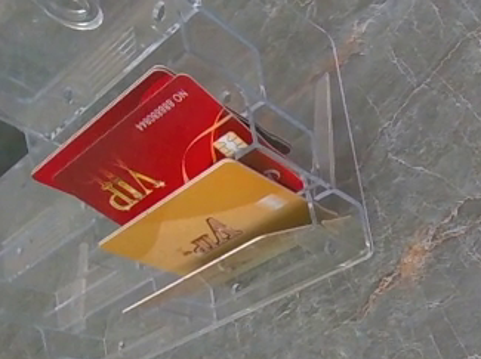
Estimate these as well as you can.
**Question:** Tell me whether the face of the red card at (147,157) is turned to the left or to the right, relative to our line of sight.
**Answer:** Left.

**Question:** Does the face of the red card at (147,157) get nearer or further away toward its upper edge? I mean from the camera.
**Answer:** Nearer.

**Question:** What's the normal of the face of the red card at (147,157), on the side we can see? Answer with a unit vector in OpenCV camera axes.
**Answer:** x=-0.27, y=0.68, z=-0.68

